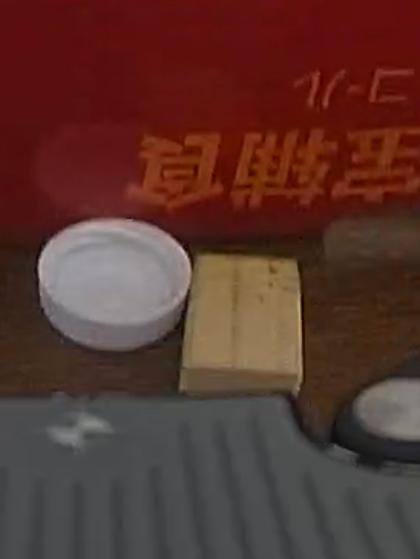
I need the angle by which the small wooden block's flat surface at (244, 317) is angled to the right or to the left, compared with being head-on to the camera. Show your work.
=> Normal (right, down, forward): (0.13, -0.68, -0.72)
Result: to the right by 11°
